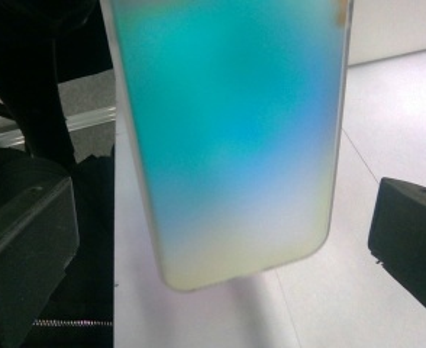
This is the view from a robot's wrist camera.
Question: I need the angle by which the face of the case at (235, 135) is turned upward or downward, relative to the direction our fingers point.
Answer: 5° down

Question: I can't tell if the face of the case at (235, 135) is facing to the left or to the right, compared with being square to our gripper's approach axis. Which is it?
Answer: right

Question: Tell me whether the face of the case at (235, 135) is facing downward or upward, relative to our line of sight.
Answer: down

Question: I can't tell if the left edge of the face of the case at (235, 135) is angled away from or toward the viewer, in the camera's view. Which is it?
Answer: toward

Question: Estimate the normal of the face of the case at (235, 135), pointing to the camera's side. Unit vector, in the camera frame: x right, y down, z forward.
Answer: [0.27, 0.38, -0.88]

